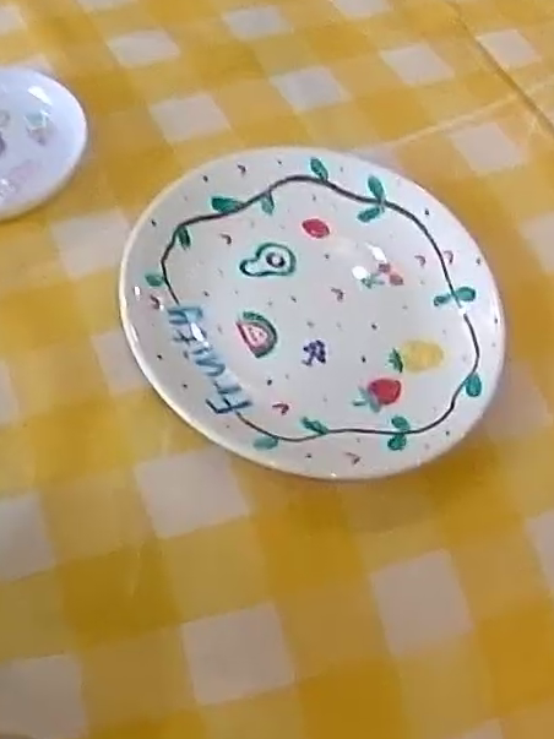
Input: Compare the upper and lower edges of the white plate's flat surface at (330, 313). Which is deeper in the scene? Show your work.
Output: Normal (right, down, forward): [0.09, -0.58, -0.81]
Result: Upper.
